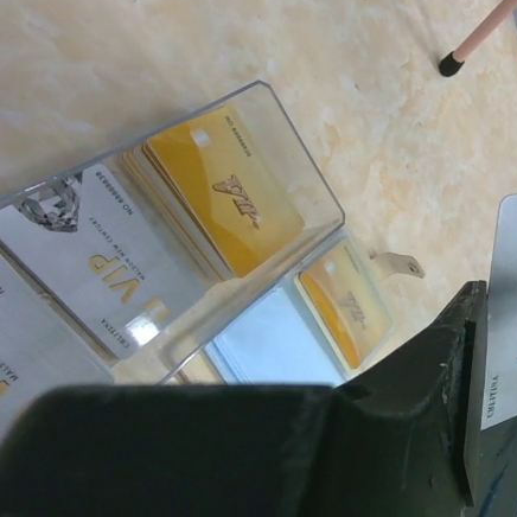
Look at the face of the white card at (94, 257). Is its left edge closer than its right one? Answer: yes
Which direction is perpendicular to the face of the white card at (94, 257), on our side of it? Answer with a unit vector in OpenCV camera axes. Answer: [0.58, -0.11, -0.81]
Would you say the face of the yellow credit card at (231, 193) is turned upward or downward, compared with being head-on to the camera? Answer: up
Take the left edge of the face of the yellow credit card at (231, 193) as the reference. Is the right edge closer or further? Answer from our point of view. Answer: further
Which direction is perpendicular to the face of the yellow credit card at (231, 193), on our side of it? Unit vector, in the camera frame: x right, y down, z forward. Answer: [0.58, -0.10, -0.81]
